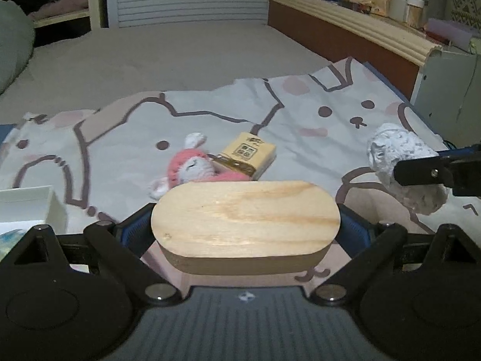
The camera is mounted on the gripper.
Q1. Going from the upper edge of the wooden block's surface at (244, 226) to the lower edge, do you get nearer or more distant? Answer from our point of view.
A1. nearer

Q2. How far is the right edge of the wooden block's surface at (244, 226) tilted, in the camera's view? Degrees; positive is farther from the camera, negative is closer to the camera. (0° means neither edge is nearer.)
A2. -3

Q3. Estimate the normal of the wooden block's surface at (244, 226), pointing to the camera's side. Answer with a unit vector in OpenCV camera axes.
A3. (-0.05, -0.64, -0.76)

